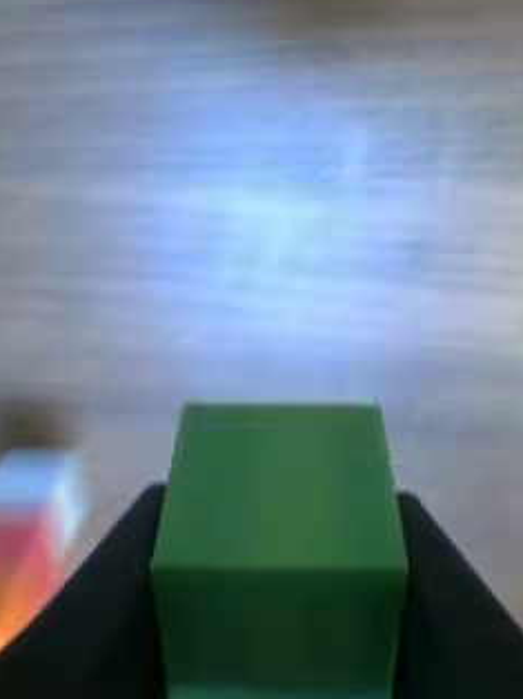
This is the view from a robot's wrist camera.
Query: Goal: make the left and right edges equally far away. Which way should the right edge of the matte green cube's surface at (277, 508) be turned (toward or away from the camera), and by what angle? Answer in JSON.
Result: {"turn": "away", "degrees": 1}
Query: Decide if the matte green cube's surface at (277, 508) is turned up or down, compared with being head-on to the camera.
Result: Up
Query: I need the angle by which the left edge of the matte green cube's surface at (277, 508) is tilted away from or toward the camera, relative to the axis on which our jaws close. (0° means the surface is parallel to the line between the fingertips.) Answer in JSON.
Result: {"direction": "toward", "degrees": 2}
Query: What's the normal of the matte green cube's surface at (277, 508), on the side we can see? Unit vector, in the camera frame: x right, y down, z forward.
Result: (-0.02, -0.77, -0.64)
